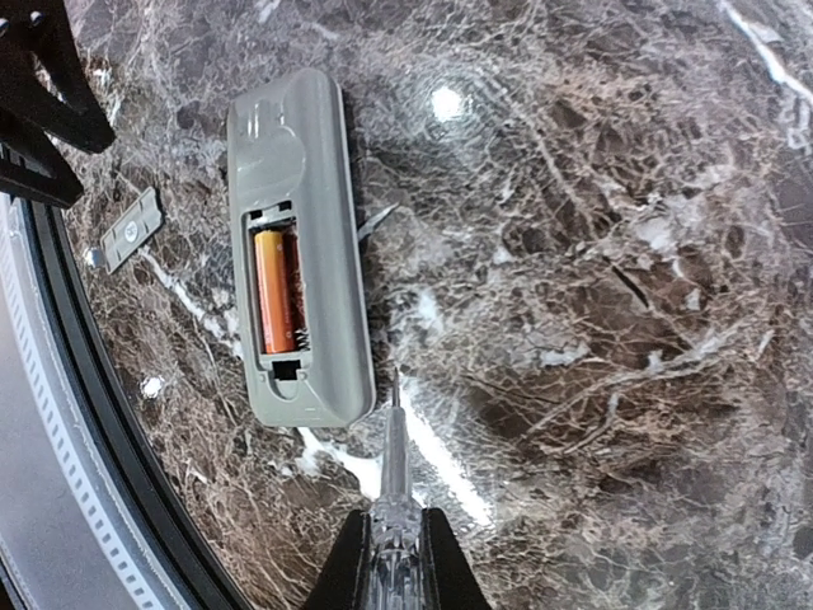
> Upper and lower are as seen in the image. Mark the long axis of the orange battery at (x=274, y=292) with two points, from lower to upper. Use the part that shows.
(x=280, y=353) and (x=269, y=231)
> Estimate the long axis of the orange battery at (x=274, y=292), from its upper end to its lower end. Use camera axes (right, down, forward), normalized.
[0.10, 1.00, 0.01]
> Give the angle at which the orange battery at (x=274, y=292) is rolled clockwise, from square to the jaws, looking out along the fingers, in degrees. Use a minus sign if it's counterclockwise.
-6
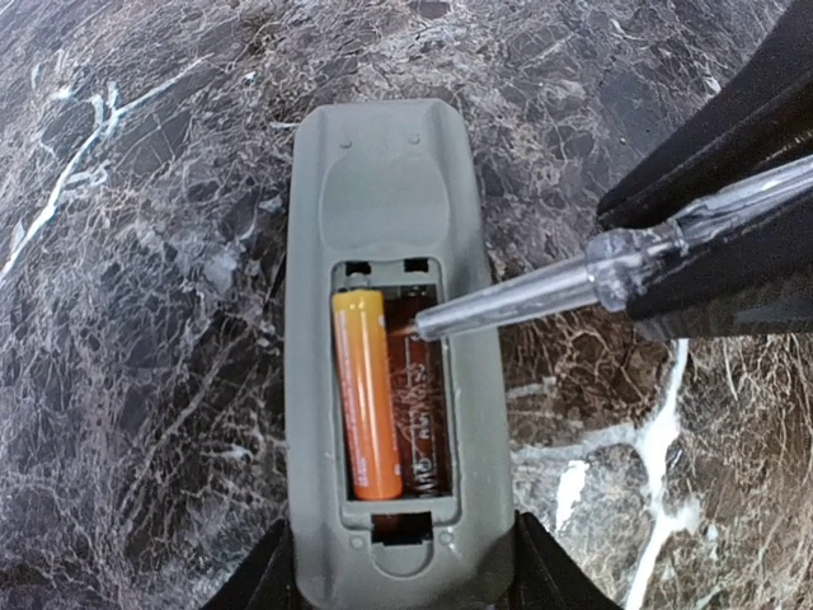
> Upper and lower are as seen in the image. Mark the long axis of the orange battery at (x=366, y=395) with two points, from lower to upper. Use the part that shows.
(x=379, y=499) and (x=354, y=290)
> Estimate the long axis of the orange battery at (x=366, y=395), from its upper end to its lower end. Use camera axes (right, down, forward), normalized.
[0.13, 0.97, -0.22]
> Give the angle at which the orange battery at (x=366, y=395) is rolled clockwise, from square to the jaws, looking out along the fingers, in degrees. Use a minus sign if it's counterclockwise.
-8
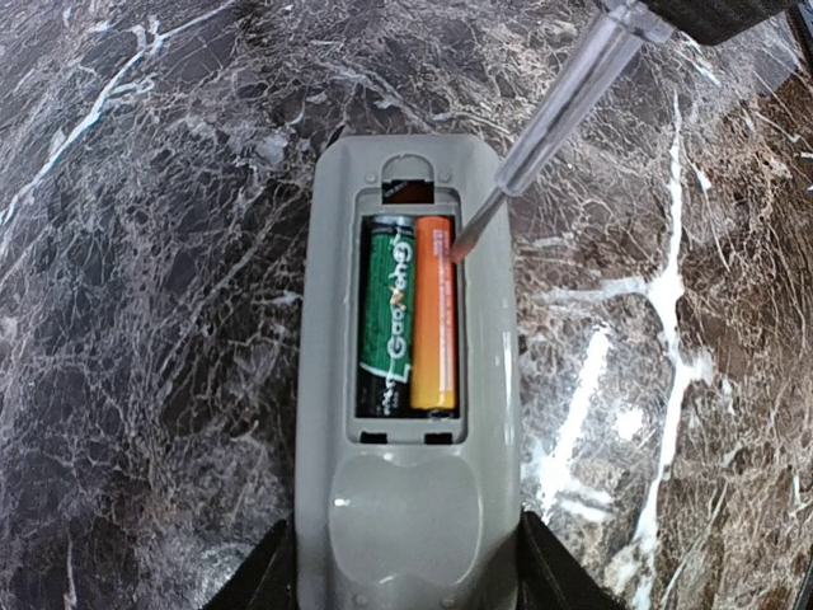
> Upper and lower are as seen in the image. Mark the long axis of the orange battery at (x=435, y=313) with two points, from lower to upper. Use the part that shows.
(x=435, y=410) and (x=433, y=217)
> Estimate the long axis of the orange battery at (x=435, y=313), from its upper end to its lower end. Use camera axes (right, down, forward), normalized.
[0.00, 0.96, -0.28]
